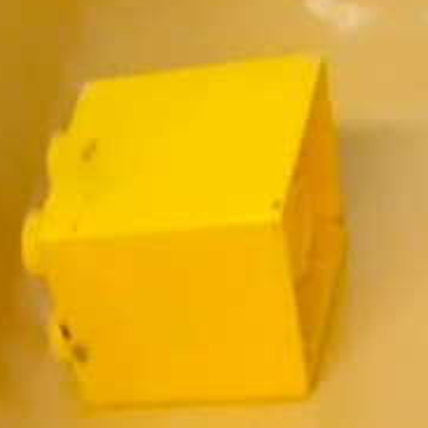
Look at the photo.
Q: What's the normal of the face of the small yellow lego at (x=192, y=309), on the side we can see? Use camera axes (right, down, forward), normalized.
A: x=-0.15, y=0.60, z=-0.78
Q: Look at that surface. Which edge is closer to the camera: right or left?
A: right
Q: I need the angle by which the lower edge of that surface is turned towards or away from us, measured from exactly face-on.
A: away by 40°
